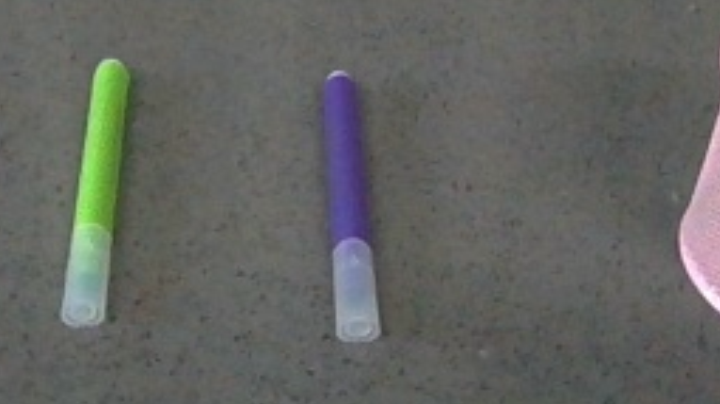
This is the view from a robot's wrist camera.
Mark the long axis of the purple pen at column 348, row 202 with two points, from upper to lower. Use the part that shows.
column 338, row 71 and column 360, row 341
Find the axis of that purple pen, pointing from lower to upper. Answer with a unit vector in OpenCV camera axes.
(-0.07, -0.73, 0.69)
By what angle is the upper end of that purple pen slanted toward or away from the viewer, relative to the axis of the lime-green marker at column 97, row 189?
away by 2°
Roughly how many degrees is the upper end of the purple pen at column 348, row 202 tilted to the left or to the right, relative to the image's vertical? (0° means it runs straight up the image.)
left by 5°
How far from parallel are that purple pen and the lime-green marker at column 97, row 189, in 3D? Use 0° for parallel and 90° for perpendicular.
2°
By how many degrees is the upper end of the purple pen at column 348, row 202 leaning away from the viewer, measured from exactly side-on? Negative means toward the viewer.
44
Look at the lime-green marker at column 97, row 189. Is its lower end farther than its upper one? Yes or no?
no
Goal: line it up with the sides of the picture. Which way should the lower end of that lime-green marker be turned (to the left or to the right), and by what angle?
turn it right by 7°
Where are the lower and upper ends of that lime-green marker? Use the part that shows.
column 81, row 326 and column 113, row 60
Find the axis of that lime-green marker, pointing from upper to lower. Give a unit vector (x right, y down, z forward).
(0.10, 0.74, -0.67)
